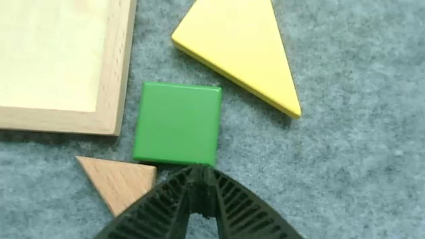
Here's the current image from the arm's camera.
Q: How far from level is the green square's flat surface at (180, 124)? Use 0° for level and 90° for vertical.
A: 3°
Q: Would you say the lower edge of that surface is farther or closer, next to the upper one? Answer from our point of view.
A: closer
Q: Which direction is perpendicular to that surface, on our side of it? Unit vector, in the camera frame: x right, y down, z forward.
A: (-0.05, -0.19, -0.98)
